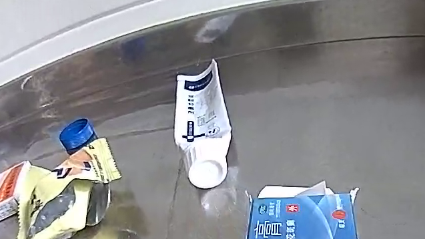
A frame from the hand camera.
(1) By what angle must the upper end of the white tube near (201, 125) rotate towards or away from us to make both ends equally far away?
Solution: turn it towards us by 67 degrees
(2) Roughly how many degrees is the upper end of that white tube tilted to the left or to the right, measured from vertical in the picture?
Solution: left by 5 degrees
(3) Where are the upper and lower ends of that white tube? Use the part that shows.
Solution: (196, 62) and (208, 189)
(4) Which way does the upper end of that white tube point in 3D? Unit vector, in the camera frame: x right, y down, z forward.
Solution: [-0.07, -0.42, 0.91]
